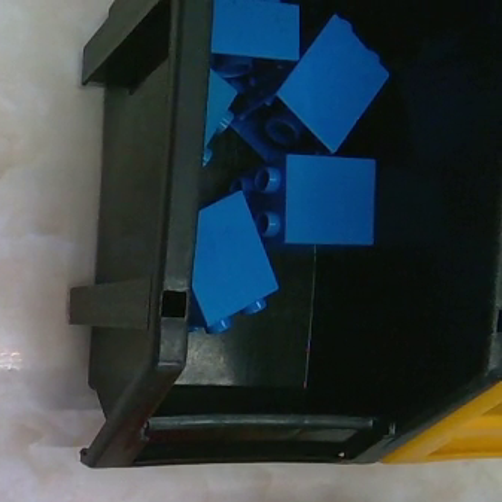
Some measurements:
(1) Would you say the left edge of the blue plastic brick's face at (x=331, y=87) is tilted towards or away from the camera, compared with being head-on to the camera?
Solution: towards
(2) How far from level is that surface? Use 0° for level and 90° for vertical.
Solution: 2 degrees
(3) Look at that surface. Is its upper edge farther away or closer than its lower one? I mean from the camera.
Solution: farther away
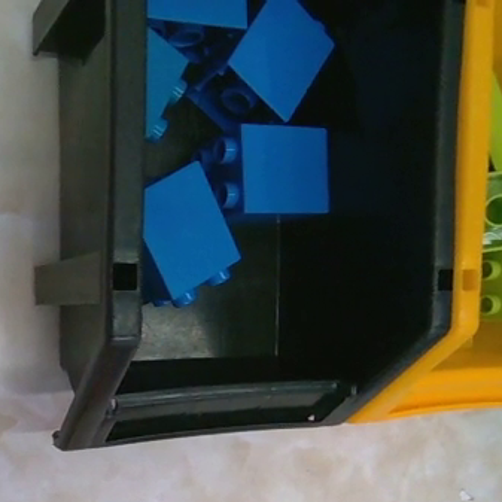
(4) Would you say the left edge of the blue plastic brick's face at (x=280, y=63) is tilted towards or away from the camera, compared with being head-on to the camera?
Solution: towards
